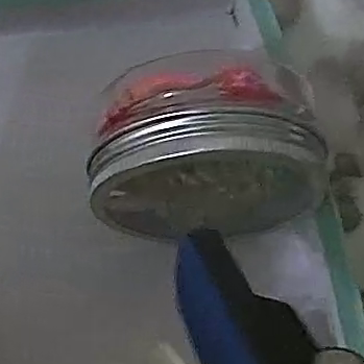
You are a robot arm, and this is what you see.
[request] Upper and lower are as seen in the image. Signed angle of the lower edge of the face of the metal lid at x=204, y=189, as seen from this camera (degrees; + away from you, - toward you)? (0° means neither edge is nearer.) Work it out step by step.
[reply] Normal (right, down, forward): x=0.03, y=0.87, z=-0.48
Result: 62
